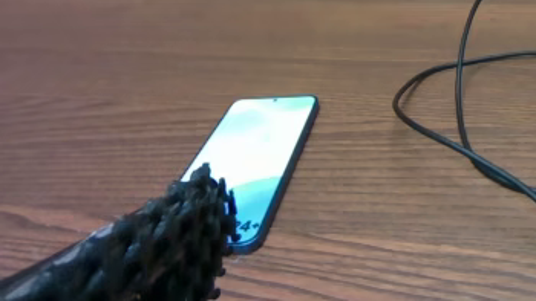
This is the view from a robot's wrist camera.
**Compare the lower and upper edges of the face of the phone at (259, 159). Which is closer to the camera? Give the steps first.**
Normal (right, down, forward): (-0.26, -0.77, -0.58)
Result: Lower.

